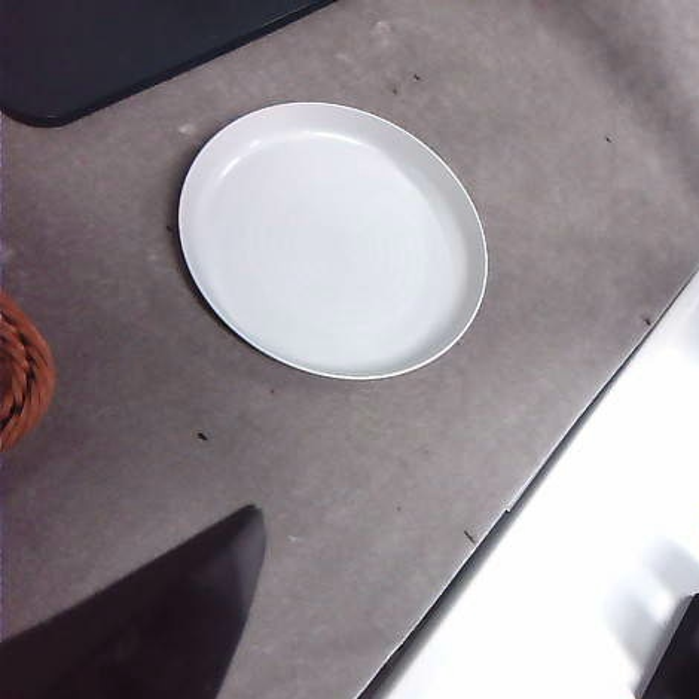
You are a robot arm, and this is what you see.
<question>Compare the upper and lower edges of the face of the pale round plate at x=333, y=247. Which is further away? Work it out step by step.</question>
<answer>Normal (right, down, forward): (0.24, -0.33, -0.91)
Result: the upper edge</answer>
